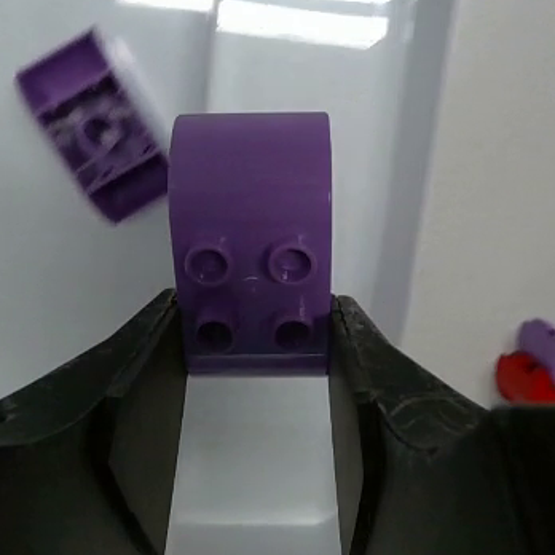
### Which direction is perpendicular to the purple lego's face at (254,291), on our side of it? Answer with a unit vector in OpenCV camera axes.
[0.00, 0.40, -0.92]

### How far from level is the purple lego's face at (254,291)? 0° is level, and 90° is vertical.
11°

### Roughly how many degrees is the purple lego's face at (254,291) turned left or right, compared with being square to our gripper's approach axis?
right by 1°

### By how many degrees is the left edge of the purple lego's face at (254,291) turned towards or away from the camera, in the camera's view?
away by 2°

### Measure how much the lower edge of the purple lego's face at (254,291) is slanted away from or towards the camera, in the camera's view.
away by 25°

